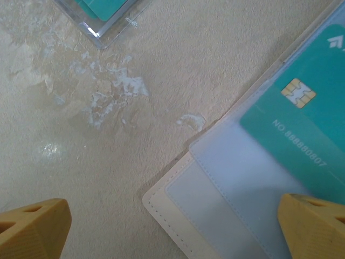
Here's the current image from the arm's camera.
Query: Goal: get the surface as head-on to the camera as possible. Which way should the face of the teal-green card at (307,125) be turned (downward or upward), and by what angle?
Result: turn it 8 degrees down
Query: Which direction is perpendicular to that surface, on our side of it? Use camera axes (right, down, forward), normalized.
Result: (-0.34, -0.12, -0.93)
